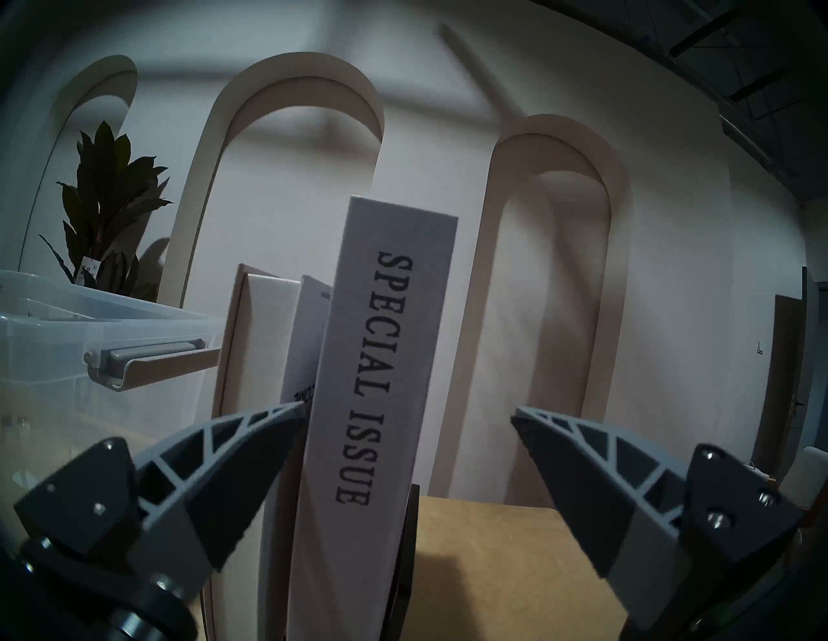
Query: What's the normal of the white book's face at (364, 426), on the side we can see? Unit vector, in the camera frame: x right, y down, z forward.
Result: [0.08, 0.00, -1.00]
